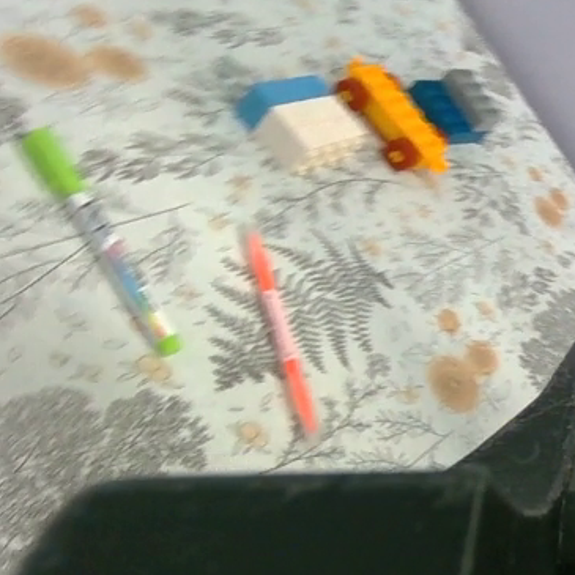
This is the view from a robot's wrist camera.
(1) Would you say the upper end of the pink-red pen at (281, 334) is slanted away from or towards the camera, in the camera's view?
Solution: Away.
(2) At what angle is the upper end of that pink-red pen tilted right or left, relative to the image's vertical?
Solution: Left by 17°.
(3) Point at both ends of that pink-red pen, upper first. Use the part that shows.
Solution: (250, 232) and (312, 434)
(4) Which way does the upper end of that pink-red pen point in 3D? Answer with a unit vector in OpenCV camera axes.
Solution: [-0.24, -0.86, 0.45]
